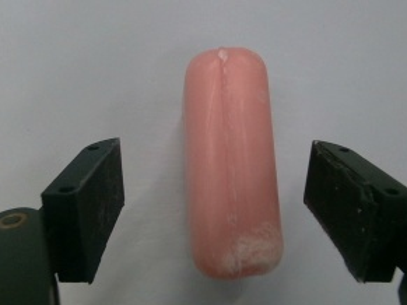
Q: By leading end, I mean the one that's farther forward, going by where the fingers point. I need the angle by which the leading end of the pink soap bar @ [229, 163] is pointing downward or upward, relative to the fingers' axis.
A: Upward by 62 degrees
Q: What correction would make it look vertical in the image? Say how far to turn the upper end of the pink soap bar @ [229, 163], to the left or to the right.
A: Turn it to the right by 3 degrees
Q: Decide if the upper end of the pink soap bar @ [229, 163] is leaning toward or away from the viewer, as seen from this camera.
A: Away from the viewer
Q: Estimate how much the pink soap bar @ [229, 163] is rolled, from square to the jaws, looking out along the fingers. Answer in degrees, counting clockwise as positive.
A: -2
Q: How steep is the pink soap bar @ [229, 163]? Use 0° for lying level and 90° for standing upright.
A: 0 degrees
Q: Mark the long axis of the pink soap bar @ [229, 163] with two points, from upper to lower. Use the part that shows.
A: [223, 48] and [234, 277]
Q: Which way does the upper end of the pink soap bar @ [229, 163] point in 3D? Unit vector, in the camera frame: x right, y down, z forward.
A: [-0.04, -0.97, 0.22]
